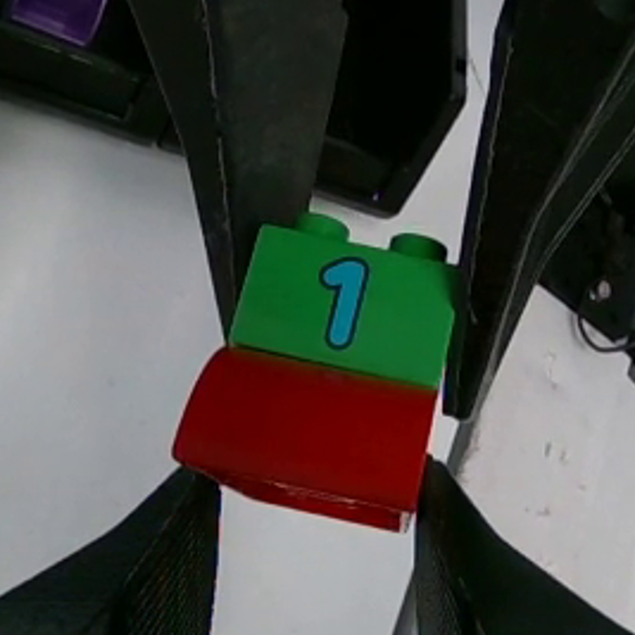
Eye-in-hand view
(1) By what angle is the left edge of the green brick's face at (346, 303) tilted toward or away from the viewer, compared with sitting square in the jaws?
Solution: toward the viewer by 2°
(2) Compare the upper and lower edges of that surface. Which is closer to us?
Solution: the lower edge
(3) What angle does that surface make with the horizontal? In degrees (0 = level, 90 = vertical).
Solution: 32°
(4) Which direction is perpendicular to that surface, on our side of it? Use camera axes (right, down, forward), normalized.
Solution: x=0.00, y=-0.31, z=-0.95
